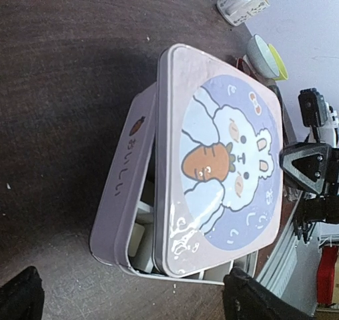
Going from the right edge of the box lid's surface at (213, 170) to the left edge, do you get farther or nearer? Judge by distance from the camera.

nearer

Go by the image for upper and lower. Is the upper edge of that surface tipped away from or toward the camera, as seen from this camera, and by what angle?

5° away

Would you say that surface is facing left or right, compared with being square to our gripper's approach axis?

right

